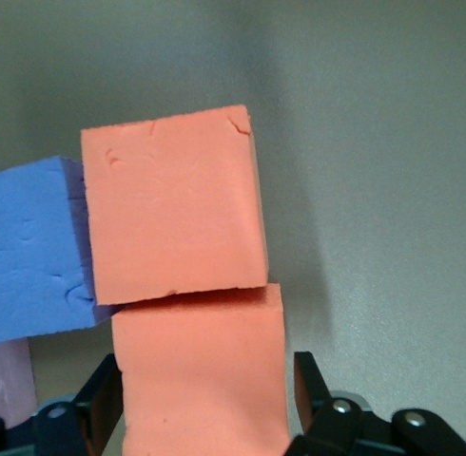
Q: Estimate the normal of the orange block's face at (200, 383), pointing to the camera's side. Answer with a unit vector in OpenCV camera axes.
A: x=-0.08, y=0.02, z=-1.00
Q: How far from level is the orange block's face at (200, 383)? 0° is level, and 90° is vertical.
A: 2°
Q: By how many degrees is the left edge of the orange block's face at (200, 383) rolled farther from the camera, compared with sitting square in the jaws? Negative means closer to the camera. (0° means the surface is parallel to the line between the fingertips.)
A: 5
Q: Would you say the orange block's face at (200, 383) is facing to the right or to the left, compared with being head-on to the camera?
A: Left
